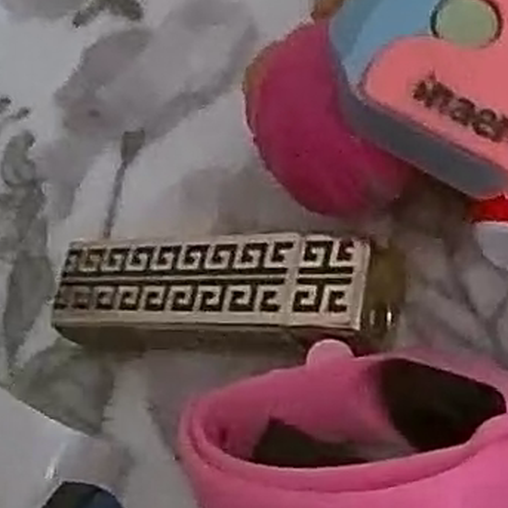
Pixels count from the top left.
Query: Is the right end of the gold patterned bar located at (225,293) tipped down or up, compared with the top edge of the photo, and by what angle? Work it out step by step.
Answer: Ends: right (401,287); left (49,297)
Result: 2 degrees up
